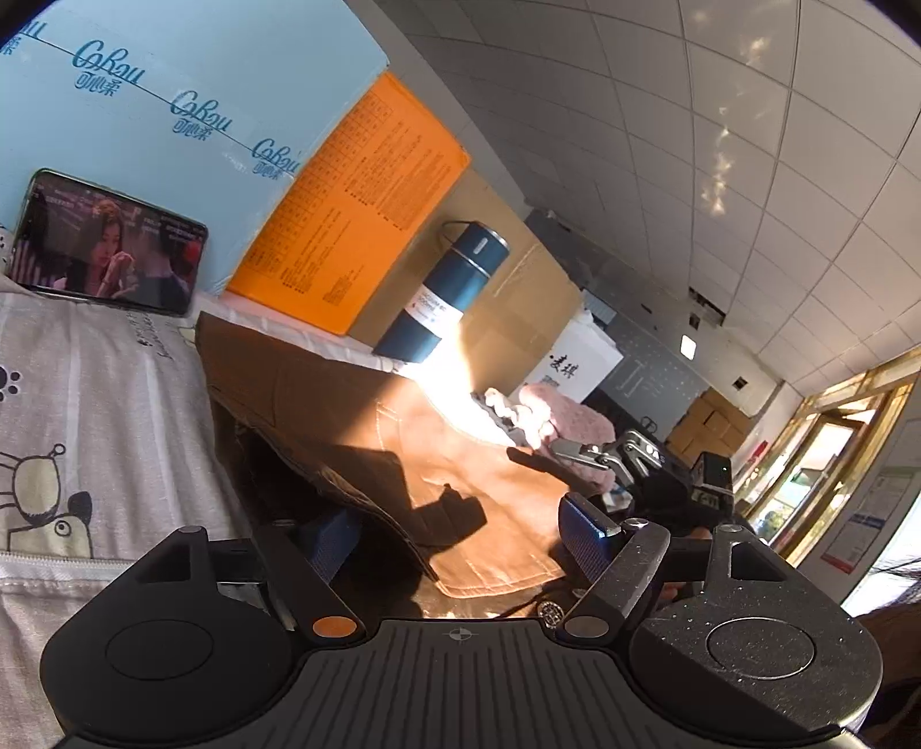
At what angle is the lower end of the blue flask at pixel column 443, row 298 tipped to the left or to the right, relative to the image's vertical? to the left by 37 degrees
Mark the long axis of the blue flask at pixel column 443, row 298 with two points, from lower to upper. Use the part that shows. column 393, row 366 and column 495, row 232
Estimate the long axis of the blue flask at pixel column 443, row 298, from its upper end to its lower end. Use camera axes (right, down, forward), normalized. x=-0.61, y=0.78, z=0.16
